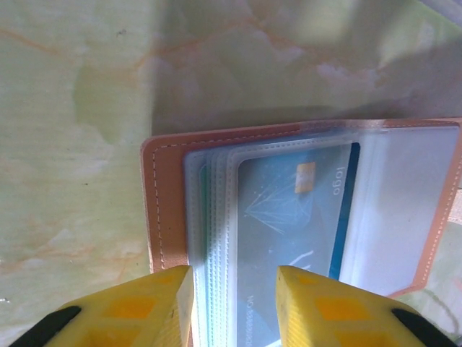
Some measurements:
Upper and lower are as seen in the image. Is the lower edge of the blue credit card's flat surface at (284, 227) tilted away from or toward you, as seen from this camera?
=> Away.
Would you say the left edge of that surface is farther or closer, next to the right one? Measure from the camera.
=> Closer.
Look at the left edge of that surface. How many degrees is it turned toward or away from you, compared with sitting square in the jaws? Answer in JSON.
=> {"direction": "toward", "degrees": 28}
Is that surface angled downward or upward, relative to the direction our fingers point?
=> Up.
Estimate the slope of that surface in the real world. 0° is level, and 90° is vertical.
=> 1 degree.
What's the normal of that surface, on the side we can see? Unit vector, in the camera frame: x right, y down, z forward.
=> (0.45, 0.30, -0.84)
